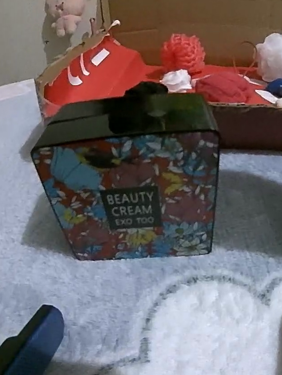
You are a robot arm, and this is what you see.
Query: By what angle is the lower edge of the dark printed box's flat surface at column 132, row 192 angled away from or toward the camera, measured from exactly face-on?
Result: Away from the camera by 39°.
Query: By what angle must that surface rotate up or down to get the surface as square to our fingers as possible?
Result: Turn it up by 31°.
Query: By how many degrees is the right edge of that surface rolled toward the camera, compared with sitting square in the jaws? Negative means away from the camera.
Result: -4
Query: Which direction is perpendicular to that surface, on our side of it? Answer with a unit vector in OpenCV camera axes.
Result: (-0.02, 0.61, -0.79)
